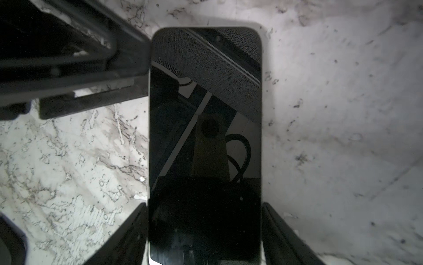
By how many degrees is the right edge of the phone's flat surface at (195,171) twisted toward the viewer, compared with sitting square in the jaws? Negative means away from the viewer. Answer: 2
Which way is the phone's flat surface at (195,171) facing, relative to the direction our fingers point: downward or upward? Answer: Up.
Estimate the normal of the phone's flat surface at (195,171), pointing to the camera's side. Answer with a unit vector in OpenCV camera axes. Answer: x=0.02, y=-0.01, z=-1.00
